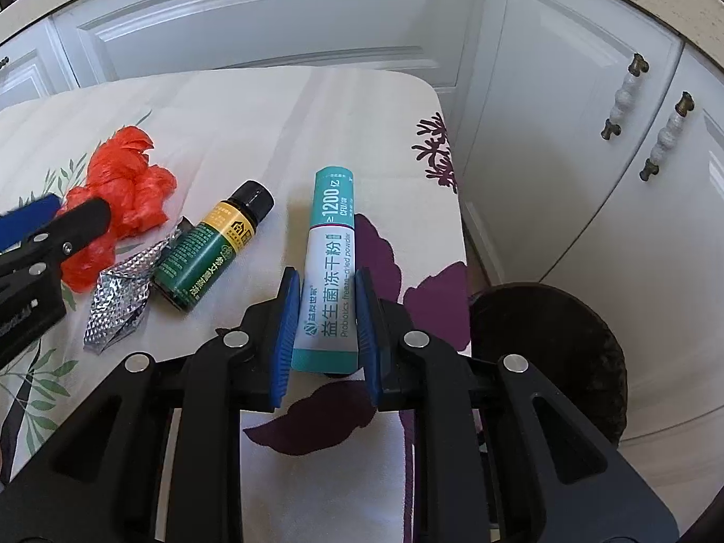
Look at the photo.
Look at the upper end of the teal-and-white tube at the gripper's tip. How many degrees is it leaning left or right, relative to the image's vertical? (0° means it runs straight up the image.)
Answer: 3° right
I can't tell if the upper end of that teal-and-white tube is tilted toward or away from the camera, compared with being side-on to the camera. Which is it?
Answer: away
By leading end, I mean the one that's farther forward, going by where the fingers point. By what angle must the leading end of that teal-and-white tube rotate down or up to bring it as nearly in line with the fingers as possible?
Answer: turn it 38° down
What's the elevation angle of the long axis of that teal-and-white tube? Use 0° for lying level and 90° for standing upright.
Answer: 5°
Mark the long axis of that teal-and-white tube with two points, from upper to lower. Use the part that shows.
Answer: x=334, y=166 and x=324, y=374
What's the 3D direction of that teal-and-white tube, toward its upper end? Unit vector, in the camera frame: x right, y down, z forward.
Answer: (-0.01, -0.91, 0.41)
